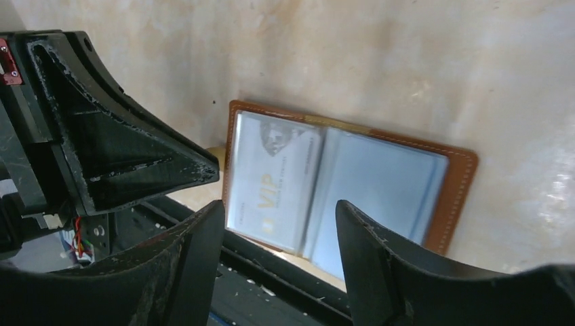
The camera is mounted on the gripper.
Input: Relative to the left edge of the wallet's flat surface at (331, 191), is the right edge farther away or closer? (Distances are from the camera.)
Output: Closer
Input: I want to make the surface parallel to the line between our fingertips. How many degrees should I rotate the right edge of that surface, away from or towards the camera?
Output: Turn it away from the camera by 29 deg
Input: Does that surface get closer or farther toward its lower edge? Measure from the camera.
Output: Farther
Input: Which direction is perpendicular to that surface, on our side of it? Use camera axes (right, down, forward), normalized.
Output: x=-0.48, y=0.18, z=-0.86
